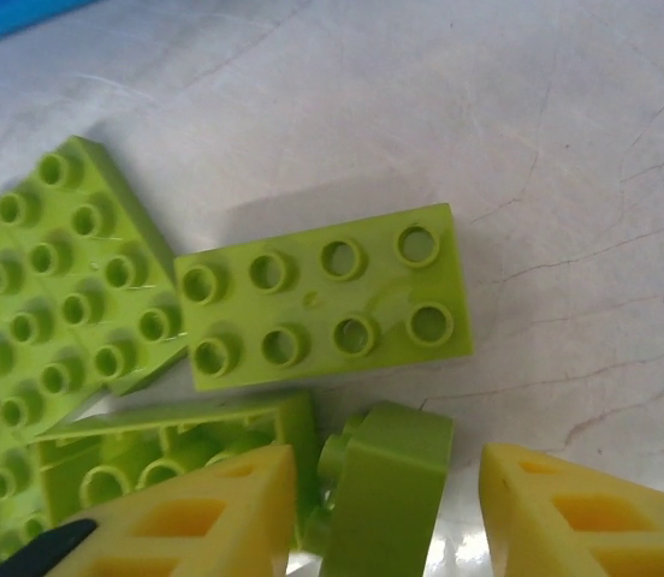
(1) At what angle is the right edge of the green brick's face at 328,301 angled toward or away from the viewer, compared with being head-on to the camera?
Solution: 18 degrees toward
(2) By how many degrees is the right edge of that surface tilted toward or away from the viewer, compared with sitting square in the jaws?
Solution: 11 degrees toward
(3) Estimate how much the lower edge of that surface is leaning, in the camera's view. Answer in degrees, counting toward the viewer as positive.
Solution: -4
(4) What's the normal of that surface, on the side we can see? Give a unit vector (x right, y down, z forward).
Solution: x=-0.30, y=0.04, z=-0.95
